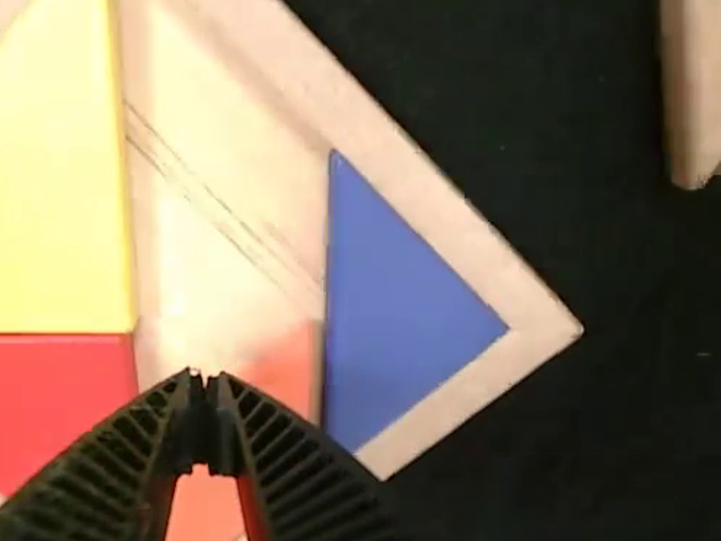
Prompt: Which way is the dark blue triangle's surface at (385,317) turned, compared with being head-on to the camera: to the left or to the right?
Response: Right

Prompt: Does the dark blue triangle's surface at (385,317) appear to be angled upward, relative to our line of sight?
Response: No

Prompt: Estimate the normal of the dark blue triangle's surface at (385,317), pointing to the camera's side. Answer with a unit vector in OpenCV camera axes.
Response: x=0.12, y=0.34, z=-0.93

